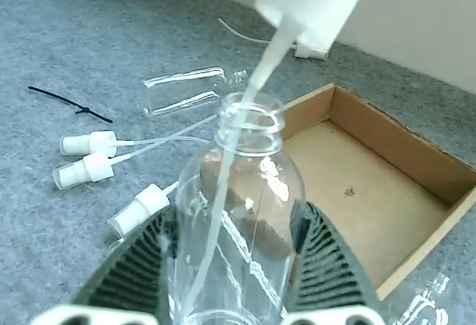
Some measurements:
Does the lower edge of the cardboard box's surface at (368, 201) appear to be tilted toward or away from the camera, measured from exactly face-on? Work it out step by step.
Normal (right, down, forward): x=0.03, y=-0.65, z=-0.76
Result: Toward the camera.

